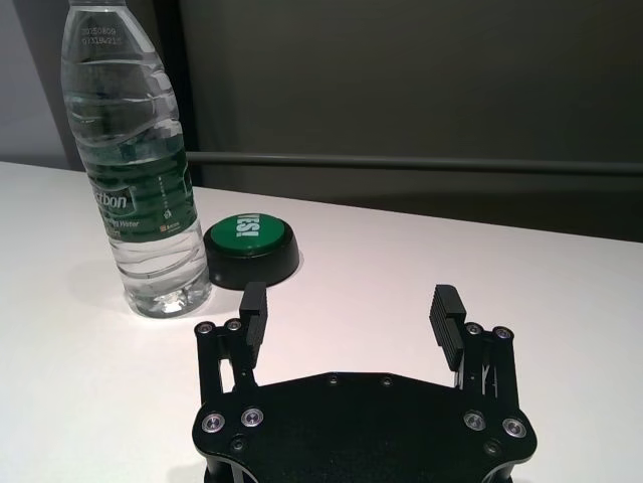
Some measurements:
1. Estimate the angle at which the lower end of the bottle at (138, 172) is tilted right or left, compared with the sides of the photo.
15° right
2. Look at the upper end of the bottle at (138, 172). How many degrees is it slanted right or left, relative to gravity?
0°
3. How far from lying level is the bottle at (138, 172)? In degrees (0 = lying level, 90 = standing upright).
89°
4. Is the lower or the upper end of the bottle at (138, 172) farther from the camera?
lower
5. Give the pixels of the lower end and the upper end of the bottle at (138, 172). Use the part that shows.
(175, 315) and (93, 0)
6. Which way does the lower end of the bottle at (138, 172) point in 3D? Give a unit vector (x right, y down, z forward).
[0.02, 0.87, 0.49]
